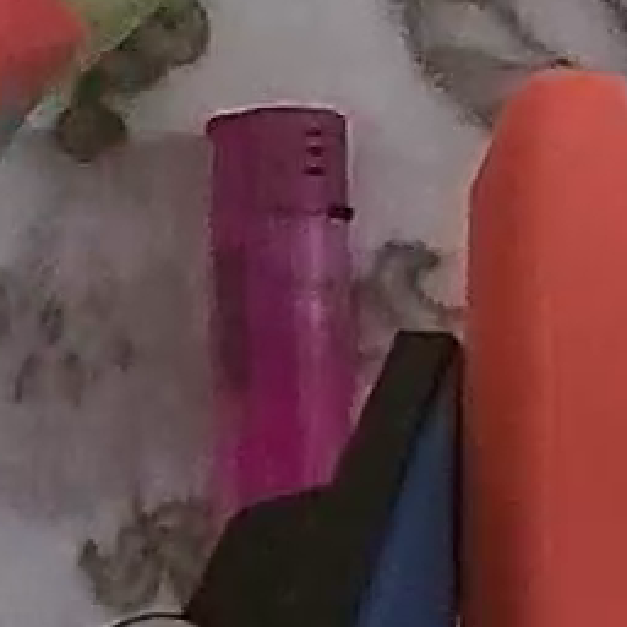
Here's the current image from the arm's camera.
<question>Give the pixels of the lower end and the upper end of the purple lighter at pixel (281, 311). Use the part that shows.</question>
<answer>(291, 516) and (276, 106)</answer>
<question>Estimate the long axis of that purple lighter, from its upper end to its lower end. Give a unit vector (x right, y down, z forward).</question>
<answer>[0.03, 0.99, -0.11]</answer>
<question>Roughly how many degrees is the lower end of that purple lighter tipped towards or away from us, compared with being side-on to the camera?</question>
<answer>Towards us by 7°</answer>
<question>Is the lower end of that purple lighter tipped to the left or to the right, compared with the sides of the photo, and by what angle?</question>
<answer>To the right by 2°</answer>
